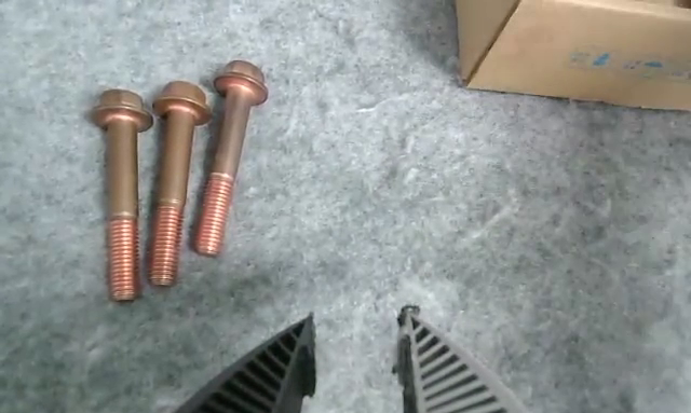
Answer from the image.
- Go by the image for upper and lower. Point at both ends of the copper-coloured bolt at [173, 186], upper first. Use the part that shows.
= [185, 82] and [161, 285]
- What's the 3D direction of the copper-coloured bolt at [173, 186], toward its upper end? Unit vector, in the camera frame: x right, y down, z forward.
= [0.04, -0.95, 0.32]
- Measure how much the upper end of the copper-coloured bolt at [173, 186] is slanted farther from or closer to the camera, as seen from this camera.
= 20 degrees farther
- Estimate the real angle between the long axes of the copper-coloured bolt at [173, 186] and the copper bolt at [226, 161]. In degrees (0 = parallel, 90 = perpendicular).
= 7 degrees
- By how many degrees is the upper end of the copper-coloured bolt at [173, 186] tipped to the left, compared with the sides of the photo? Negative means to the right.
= -7
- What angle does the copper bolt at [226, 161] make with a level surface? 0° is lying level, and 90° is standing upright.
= 4 degrees
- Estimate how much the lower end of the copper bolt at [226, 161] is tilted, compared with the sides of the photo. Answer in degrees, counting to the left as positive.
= 13
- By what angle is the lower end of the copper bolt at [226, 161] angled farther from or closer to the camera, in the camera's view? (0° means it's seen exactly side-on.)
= 22 degrees closer
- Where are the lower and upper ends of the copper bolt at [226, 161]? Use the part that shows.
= [205, 255] and [248, 63]
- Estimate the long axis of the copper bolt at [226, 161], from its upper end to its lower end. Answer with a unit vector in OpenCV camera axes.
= [-0.15, 0.93, -0.33]
